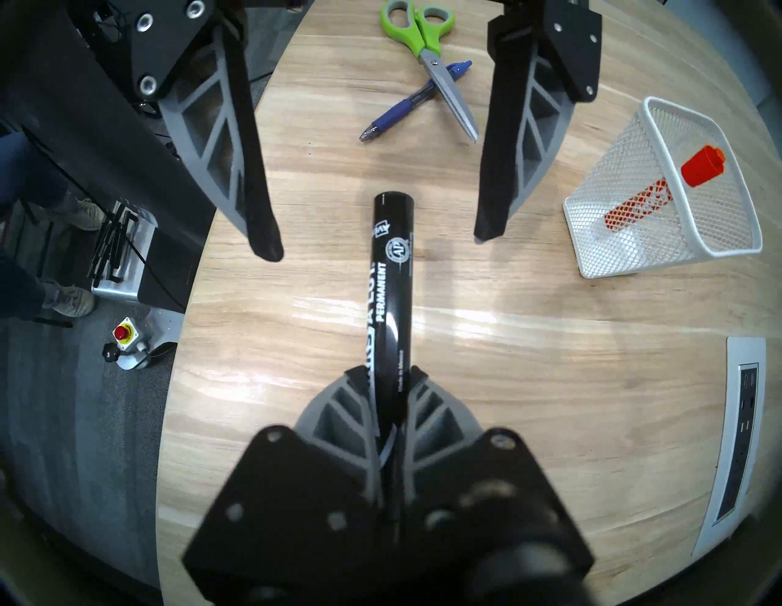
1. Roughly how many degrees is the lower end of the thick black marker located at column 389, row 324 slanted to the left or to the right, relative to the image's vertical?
to the left by 1 degree
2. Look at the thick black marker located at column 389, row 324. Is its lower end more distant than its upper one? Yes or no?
no
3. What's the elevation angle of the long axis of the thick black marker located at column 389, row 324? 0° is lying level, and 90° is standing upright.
3 degrees
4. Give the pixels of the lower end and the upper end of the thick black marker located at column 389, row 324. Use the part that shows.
column 386, row 462 and column 392, row 191
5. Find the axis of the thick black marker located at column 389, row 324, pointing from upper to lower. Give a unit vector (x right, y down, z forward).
(-0.02, 0.98, -0.22)
